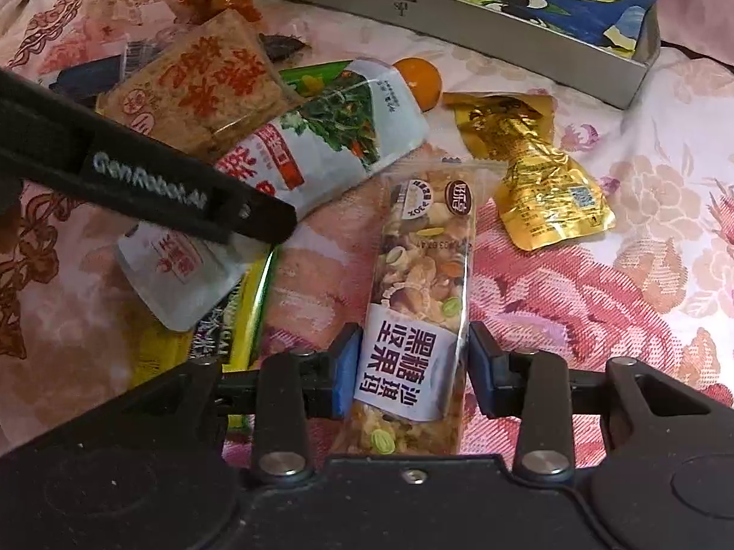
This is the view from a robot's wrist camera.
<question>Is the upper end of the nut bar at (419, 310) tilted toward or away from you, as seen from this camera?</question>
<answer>Away from me</answer>
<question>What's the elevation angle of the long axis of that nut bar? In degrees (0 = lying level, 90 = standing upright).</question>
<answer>6°</answer>
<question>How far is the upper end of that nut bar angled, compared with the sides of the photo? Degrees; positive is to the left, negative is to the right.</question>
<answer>-6</answer>
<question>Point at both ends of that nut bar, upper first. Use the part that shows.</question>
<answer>(436, 155) and (401, 463)</answer>
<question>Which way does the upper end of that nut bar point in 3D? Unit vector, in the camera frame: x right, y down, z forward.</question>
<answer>x=0.16, y=-0.86, z=0.48</answer>
